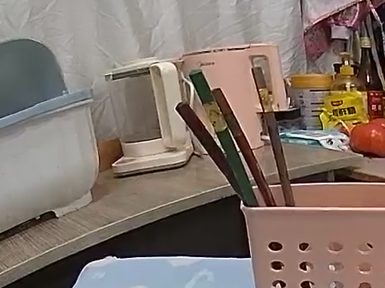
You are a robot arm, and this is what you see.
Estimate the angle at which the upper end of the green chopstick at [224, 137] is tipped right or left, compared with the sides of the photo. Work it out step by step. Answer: Ends: upper [194, 70]; lower [253, 206]
Result: 23° left
